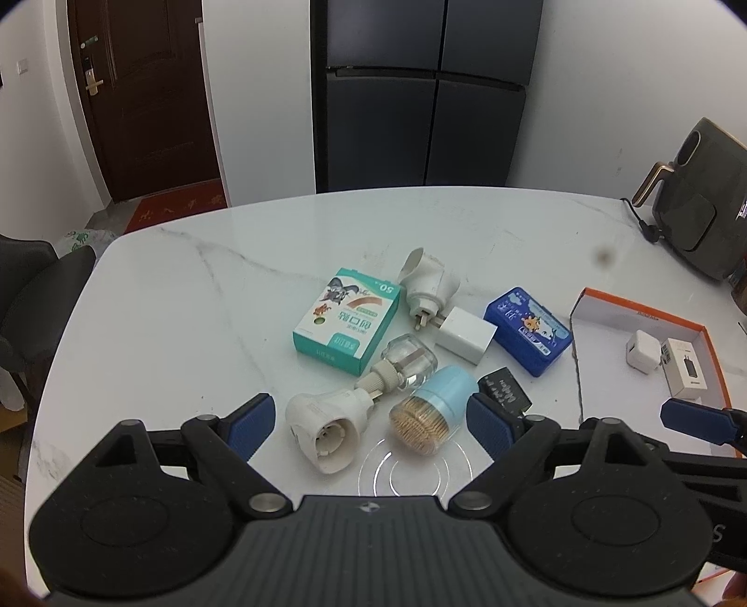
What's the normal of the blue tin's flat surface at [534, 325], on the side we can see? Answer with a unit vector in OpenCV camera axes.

(0.04, -0.67, -0.74)

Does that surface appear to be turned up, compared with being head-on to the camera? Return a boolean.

True

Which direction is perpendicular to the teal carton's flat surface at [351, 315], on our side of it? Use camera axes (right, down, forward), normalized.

(0.05, -0.68, -0.74)

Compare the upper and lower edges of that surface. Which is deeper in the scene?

The upper edge

